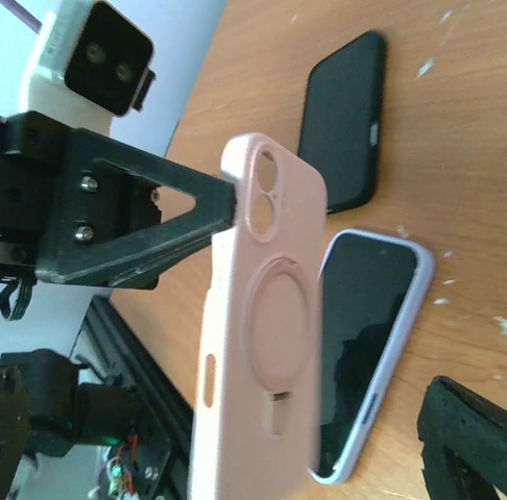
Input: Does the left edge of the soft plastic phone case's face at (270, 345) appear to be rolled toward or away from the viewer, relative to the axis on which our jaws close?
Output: toward
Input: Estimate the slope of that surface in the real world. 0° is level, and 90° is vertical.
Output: 81 degrees
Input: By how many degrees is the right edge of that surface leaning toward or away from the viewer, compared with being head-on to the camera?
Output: away by 51 degrees
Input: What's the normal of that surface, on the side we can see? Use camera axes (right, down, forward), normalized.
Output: x=0.74, y=0.01, z=-0.67
